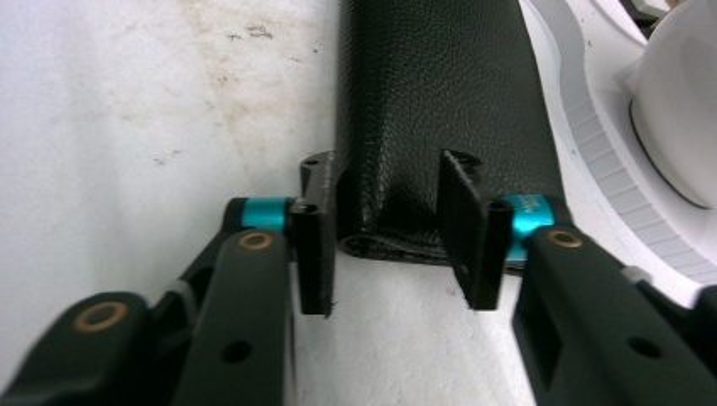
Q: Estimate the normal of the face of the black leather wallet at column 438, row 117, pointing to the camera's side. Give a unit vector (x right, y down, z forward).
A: x=0.40, y=-0.38, z=-0.83
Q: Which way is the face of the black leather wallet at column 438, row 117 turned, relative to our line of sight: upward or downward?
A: Upward
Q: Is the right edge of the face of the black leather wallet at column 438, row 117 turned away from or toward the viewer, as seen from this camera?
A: Away from the viewer
